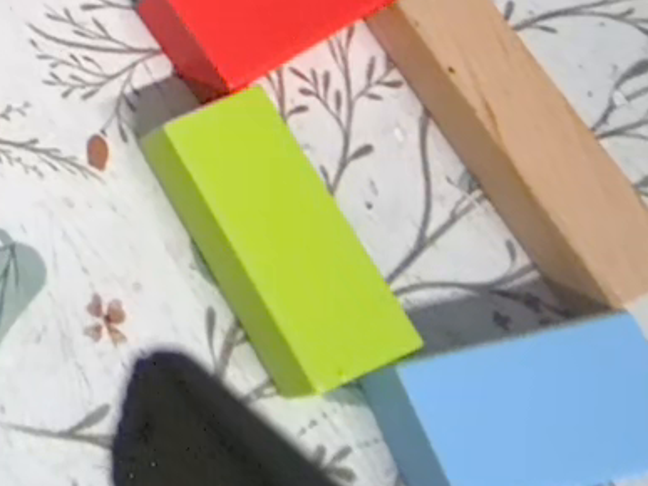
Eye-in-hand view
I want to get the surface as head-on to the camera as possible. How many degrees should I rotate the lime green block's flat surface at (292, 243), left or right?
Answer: Turn it left by 29 degrees.
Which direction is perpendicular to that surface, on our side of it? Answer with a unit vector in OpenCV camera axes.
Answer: (0.49, -0.22, -0.84)
